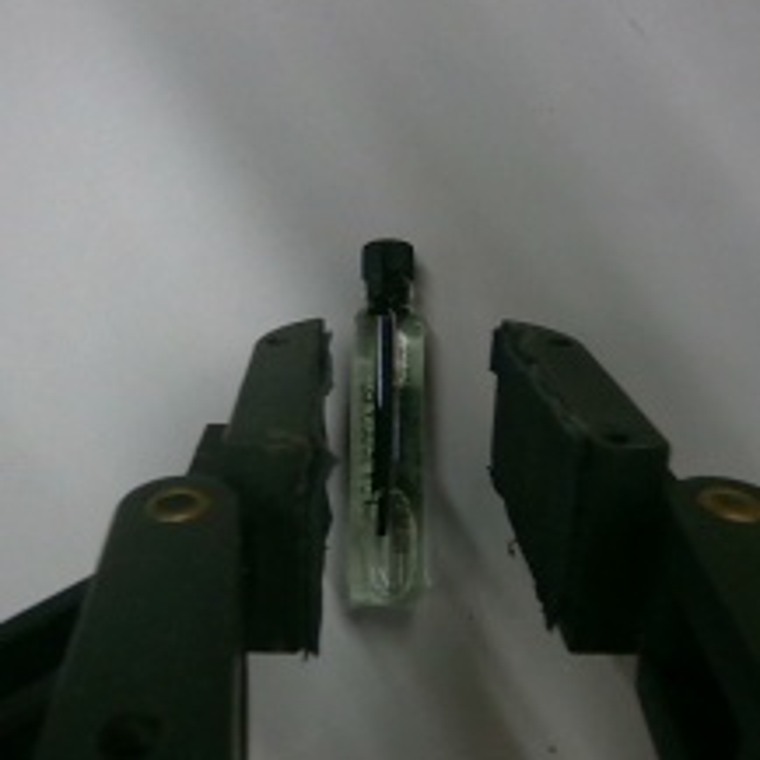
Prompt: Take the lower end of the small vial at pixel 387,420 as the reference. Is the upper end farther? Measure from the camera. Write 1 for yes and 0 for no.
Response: 1

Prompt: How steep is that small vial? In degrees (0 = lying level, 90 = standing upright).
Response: 0°.

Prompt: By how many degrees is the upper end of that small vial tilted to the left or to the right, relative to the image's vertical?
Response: 1° right.

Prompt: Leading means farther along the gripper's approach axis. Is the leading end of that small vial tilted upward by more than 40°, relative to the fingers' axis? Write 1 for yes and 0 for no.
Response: 1

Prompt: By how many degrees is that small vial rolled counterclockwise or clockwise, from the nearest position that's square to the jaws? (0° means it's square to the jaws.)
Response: 2° CW.

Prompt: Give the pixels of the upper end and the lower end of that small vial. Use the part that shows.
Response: 389,243 and 384,605

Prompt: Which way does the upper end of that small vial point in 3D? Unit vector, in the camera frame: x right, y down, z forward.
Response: (0.02, -0.97, 0.22)

